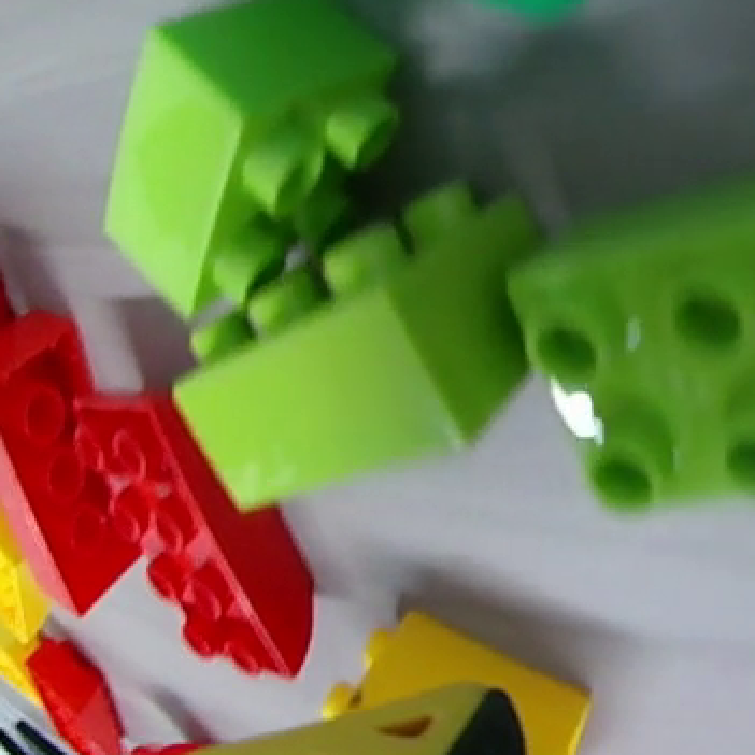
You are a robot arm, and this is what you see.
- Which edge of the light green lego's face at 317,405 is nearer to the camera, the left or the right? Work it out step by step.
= Normal (right, down, forward): [-0.53, 0.52, -0.67]
Result: the right edge
